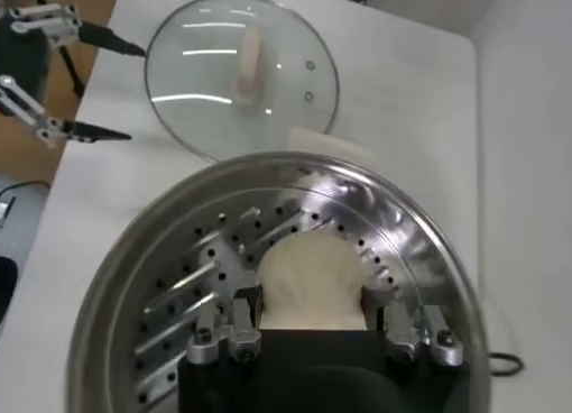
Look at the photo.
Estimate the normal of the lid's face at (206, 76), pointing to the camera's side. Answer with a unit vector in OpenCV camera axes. [0.16, -0.25, -0.96]
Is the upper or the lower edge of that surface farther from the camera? the upper edge
